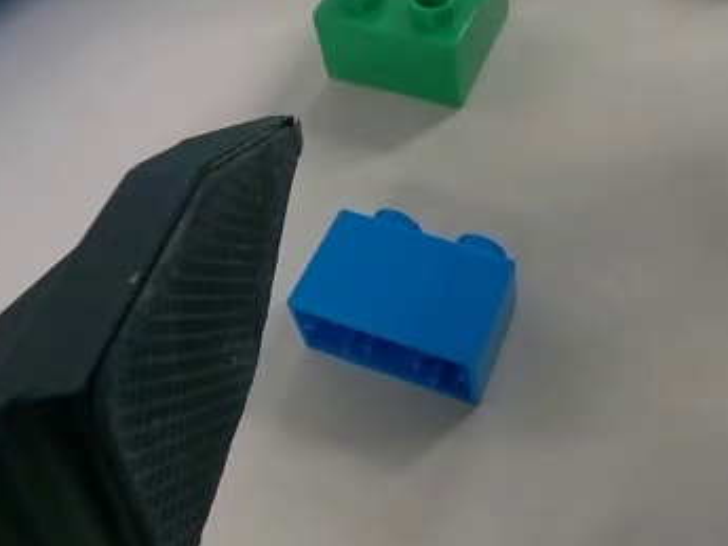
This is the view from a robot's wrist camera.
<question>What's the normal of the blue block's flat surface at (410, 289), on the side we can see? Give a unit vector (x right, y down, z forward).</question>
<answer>[-0.16, -0.45, -0.88]</answer>
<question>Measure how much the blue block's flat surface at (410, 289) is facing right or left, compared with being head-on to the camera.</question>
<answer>Left by 7°</answer>
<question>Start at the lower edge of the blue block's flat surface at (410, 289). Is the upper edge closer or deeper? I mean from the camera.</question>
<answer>Deeper</answer>
